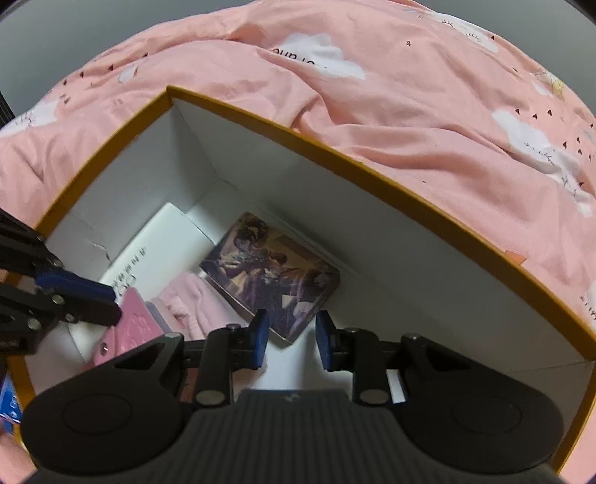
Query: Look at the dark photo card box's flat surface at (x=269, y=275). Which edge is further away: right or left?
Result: Left.
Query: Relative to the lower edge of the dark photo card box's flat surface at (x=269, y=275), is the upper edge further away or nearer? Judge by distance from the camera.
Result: Further away.
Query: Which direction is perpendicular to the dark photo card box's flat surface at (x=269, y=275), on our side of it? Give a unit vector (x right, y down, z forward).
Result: x=-0.14, y=-0.46, z=-0.88
